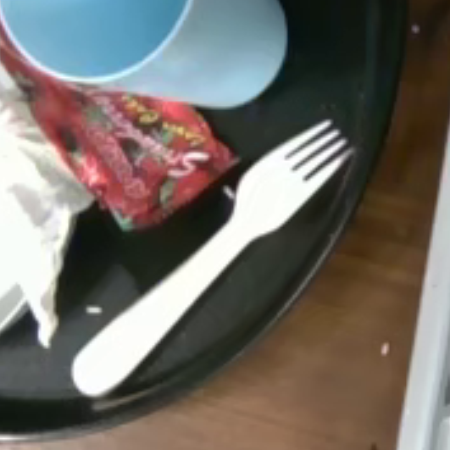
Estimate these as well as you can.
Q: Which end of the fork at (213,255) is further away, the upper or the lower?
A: Lower
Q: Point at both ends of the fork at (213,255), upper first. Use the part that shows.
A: (336,130) and (80,390)
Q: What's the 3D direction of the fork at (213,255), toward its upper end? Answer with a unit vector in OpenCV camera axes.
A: [0.64, -0.69, -0.32]
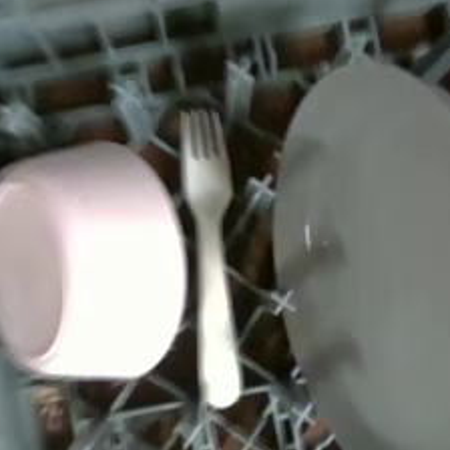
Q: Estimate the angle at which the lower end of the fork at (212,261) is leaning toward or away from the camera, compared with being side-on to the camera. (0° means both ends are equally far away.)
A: Toward by 3°
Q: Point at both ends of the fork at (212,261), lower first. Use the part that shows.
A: (222,407) and (201,110)
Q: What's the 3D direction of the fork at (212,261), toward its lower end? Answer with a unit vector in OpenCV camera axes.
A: [0.07, 0.99, -0.11]
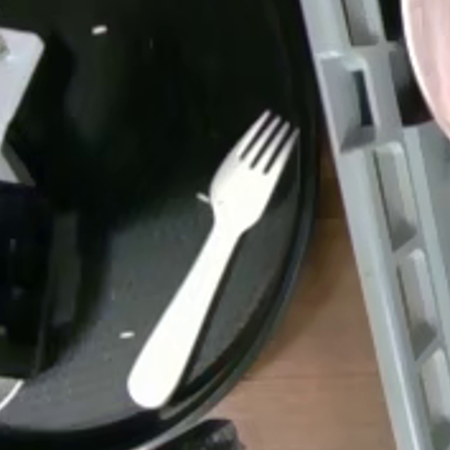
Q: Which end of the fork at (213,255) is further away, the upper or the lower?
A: Lower
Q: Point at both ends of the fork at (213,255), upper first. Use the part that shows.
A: (278,117) and (142,406)
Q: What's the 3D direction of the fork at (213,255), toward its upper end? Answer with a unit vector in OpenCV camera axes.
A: [0.35, -0.82, -0.46]
